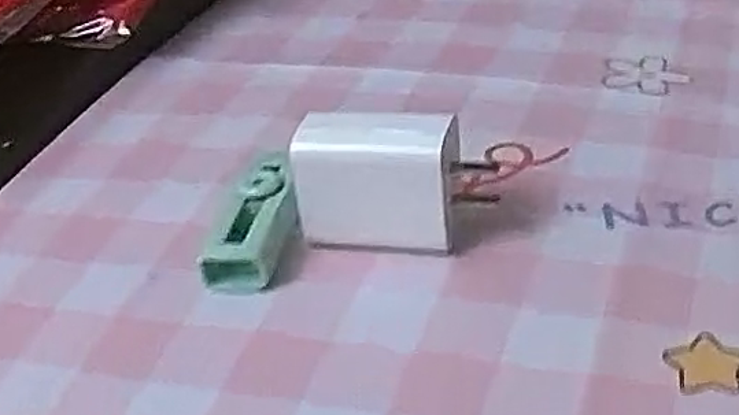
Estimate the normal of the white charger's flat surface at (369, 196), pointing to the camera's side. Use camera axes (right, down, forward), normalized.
[-0.29, 0.53, -0.80]
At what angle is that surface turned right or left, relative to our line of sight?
left by 20°
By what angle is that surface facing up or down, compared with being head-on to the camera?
down by 33°
